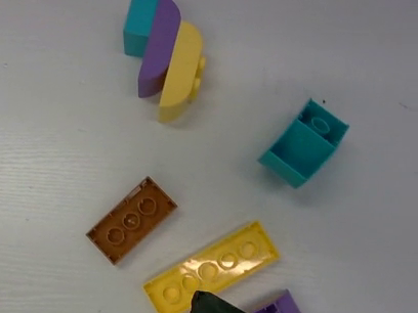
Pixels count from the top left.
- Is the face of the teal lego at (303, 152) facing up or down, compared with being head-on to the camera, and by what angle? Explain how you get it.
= Normal (right, down, forward): (-0.16, 0.04, -0.99)
Result: 2° down
